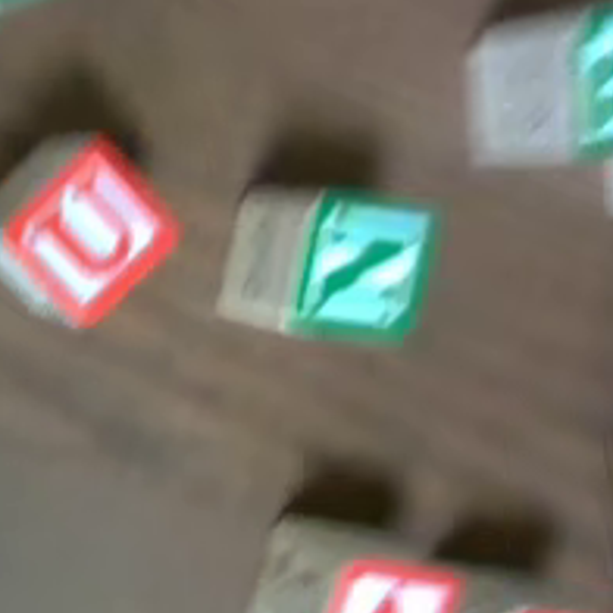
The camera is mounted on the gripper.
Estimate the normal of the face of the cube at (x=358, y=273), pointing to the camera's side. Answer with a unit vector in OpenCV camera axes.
x=0.52, y=0.14, z=-0.84

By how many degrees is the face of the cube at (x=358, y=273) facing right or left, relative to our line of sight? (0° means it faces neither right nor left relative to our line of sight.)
34 degrees right.

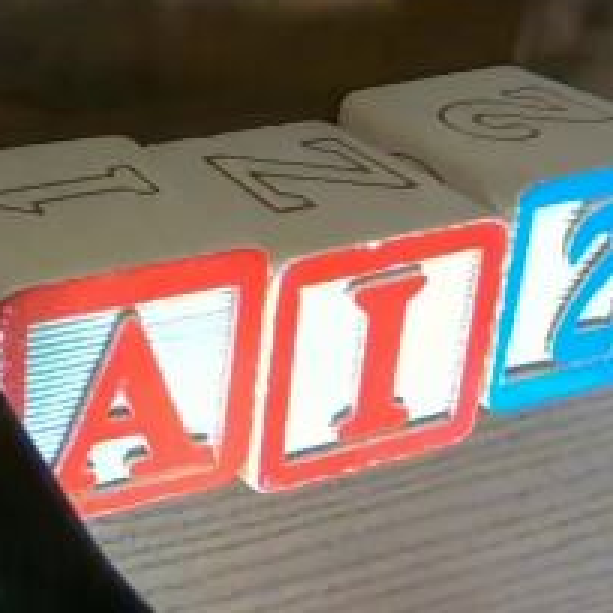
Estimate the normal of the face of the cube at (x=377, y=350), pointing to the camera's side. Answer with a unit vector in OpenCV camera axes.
x=0.56, y=0.49, z=-0.66

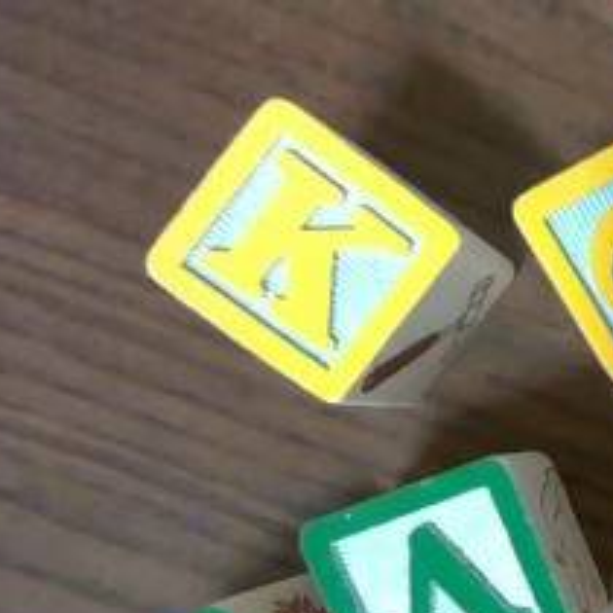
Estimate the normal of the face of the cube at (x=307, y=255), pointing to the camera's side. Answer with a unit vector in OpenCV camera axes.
x=-0.41, y=-0.08, z=-0.91

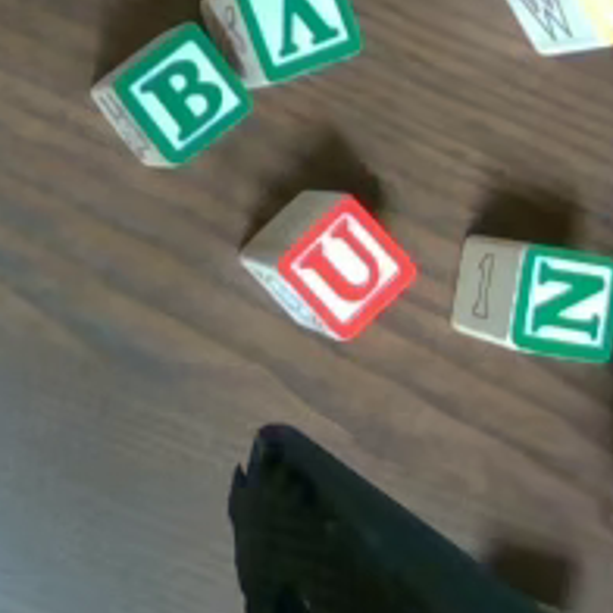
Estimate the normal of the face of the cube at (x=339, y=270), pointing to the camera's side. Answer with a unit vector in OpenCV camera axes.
x=0.34, y=0.14, z=-0.93

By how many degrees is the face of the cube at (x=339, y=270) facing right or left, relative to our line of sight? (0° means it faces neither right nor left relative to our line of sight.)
22 degrees right.

